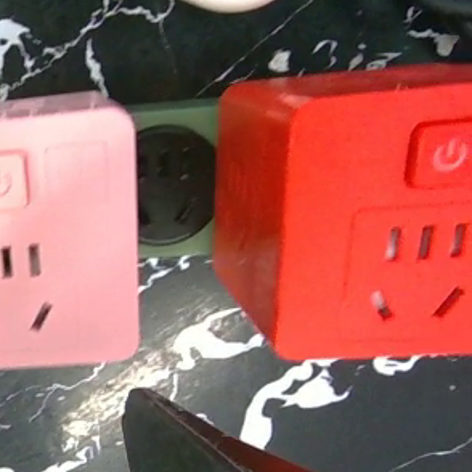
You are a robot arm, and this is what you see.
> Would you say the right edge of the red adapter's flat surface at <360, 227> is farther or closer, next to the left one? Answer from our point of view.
Farther
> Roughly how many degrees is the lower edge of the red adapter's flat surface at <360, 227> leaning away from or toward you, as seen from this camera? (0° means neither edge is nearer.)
Away by 17°
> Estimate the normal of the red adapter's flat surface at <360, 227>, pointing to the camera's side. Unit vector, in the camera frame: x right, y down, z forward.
(0.27, 0.28, -0.92)
